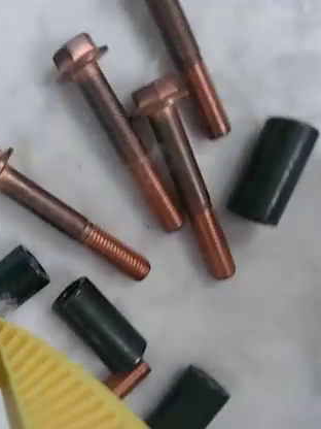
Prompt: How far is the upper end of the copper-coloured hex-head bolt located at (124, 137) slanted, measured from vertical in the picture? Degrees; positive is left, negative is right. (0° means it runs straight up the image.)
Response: 30

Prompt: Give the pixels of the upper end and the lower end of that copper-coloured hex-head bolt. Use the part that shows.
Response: (68, 41) and (178, 229)

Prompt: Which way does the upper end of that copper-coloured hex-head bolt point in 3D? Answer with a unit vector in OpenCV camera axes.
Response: x=-0.49, y=-0.84, z=-0.23

